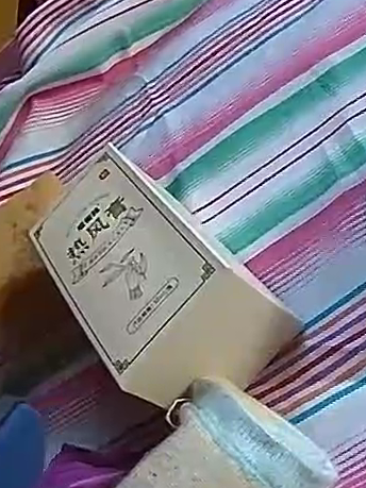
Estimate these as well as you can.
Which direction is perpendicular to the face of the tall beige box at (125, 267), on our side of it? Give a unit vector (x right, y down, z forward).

x=-0.56, y=-0.46, z=-0.69

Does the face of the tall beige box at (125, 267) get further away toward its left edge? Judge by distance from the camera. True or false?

True.

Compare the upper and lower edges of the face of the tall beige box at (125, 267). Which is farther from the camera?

Upper.

